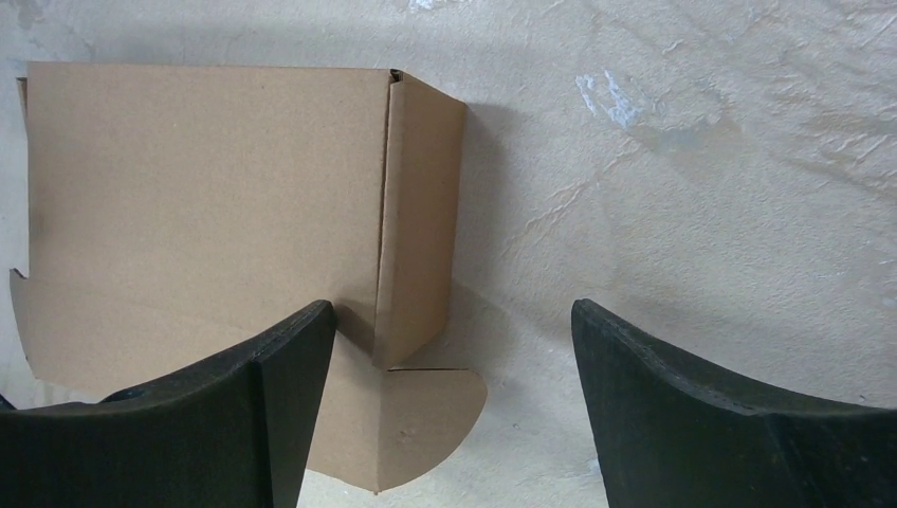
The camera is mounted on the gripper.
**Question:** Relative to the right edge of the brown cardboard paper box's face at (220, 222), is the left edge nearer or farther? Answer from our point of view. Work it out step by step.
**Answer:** Normal (right, down, forward): (-0.35, 0.14, -0.93)
Result: farther

